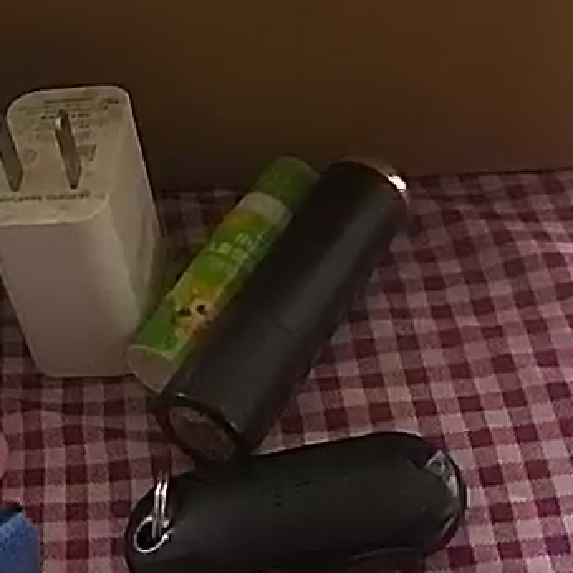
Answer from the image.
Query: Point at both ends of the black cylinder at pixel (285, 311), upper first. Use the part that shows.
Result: (385, 168) and (187, 454)
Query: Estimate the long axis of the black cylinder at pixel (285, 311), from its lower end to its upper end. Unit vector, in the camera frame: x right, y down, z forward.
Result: (0.48, -0.68, 0.56)
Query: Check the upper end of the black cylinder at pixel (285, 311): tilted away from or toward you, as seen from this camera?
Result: Away
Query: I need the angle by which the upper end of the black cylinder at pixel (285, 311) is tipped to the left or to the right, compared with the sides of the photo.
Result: 35° right
